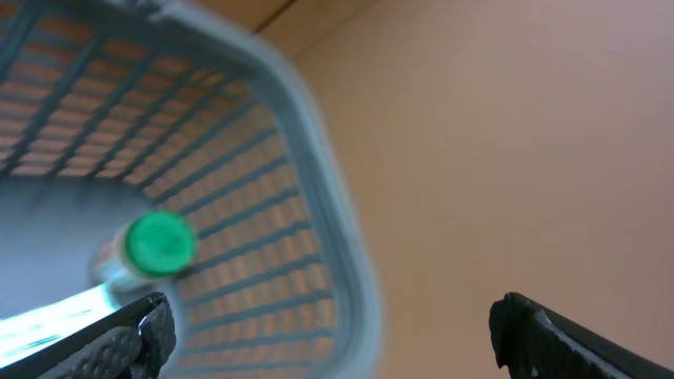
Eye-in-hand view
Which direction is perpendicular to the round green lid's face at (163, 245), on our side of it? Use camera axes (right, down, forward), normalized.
[0.73, -0.42, -0.54]
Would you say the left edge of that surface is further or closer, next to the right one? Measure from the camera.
Closer
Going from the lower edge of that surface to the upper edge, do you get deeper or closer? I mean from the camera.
Deeper
